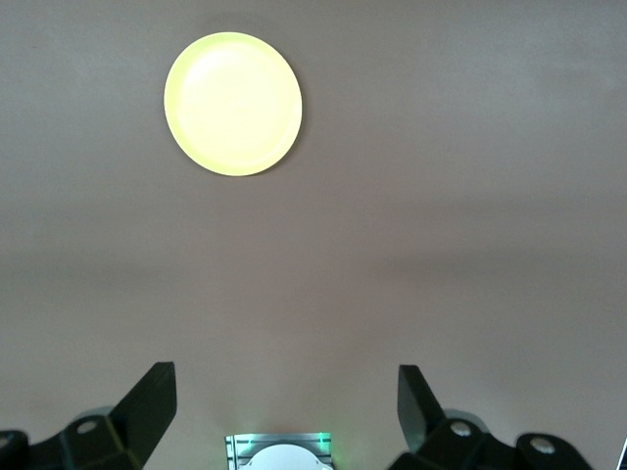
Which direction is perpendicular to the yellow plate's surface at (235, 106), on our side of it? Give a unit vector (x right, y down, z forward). x=0.01, y=0.31, z=-0.95
